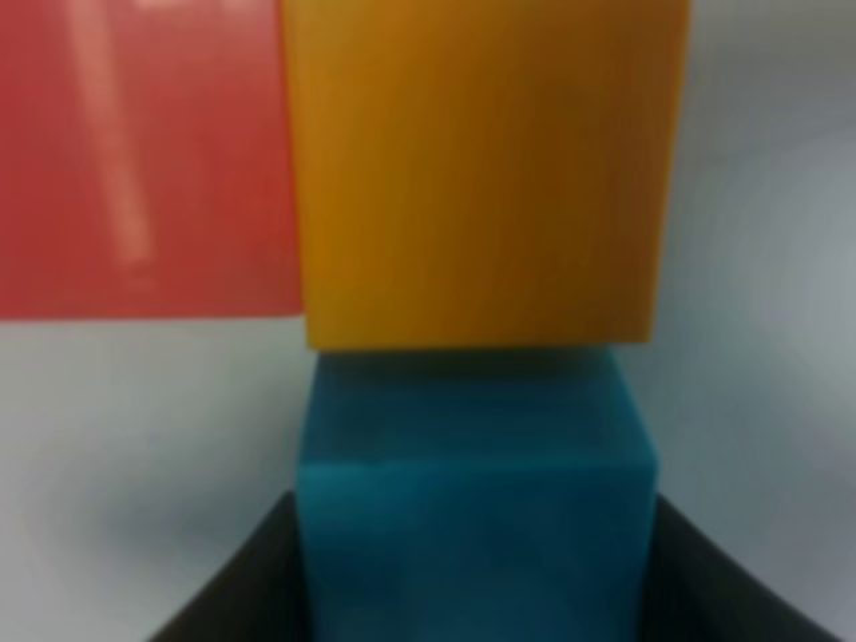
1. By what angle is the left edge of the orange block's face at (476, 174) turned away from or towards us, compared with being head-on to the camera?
7° towards us.
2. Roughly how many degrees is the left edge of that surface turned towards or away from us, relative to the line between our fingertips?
3° towards us.
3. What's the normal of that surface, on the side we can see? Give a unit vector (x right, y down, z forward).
[0.06, 0.30, -0.95]
